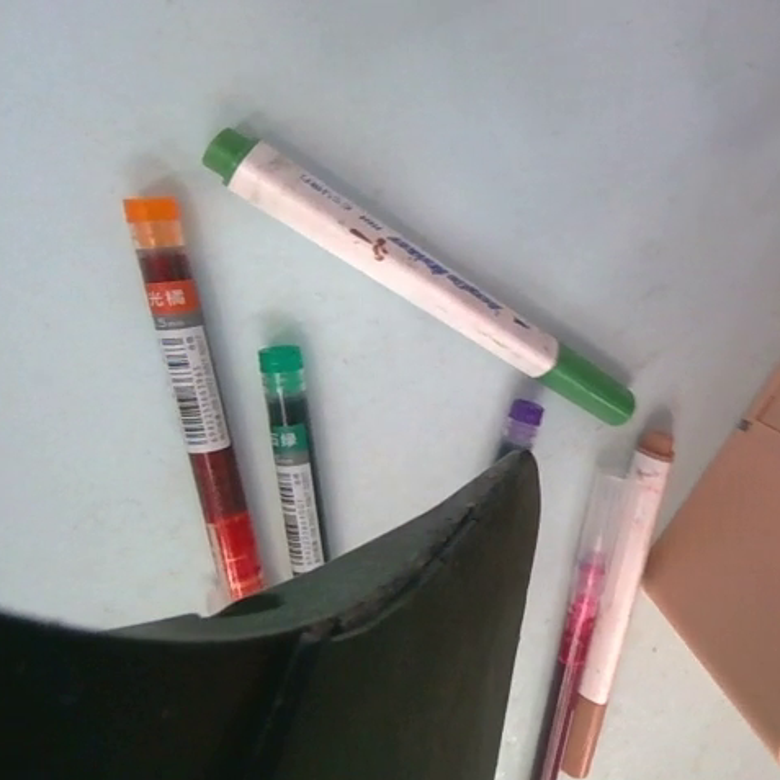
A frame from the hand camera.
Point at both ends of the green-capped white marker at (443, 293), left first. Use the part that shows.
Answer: (211, 141) and (630, 416)
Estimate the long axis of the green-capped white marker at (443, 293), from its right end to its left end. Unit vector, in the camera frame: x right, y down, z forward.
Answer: x=-0.84, y=-0.50, z=-0.21
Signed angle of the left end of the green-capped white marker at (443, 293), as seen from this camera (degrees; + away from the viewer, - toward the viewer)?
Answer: -13
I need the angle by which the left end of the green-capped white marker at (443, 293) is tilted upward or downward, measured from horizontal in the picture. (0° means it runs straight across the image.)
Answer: 33 degrees up
